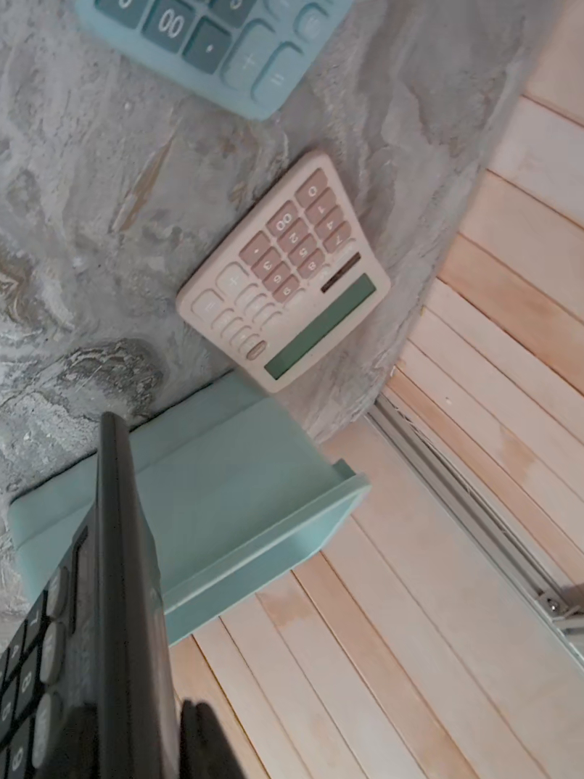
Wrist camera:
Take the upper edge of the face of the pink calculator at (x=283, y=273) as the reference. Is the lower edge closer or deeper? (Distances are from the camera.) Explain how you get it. Normal (right, down, forward): (0.55, 0.68, -0.48)
Result: deeper
